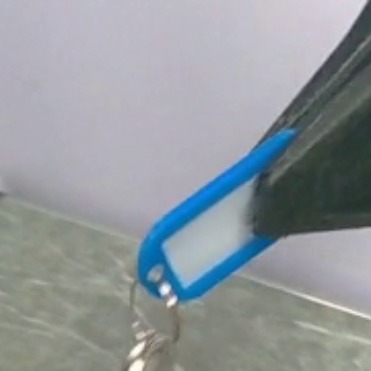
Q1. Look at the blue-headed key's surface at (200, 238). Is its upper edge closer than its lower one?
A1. Yes

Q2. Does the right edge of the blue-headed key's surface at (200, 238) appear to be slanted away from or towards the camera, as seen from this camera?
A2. Away

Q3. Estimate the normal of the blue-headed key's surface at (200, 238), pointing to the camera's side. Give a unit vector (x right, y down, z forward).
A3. x=0.46, y=0.19, z=-0.87

